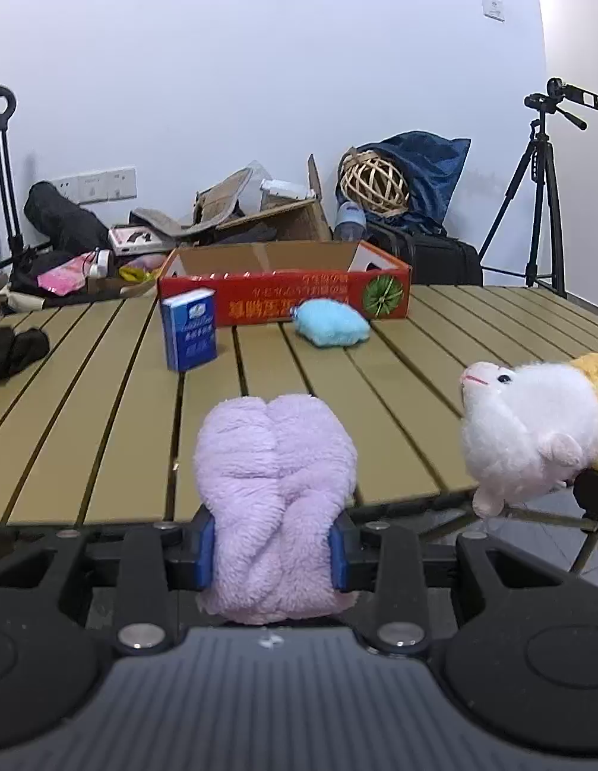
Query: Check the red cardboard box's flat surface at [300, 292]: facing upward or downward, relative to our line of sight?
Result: down
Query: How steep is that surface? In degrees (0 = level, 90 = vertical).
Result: 88°
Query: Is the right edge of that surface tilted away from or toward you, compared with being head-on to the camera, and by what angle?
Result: 10° away
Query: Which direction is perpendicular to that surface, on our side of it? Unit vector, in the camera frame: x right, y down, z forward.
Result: [0.16, 0.49, -0.86]
